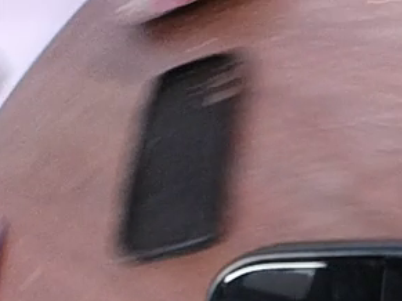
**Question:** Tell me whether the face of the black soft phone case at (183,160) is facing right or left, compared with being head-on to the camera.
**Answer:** left

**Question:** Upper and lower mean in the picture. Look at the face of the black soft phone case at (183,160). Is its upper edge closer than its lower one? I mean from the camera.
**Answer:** no

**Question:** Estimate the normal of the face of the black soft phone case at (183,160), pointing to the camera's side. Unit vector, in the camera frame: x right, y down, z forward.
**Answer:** (-0.50, -0.56, -0.66)

